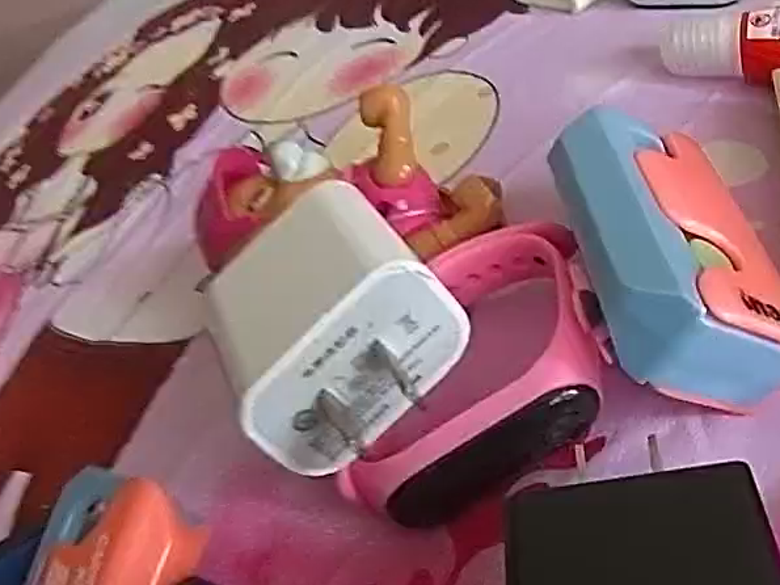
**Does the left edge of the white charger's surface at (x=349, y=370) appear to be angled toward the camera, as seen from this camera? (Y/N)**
Y

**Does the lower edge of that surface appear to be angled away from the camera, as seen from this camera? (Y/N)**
Y

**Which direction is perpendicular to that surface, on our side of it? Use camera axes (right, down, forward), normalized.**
x=0.33, y=0.43, z=-0.84

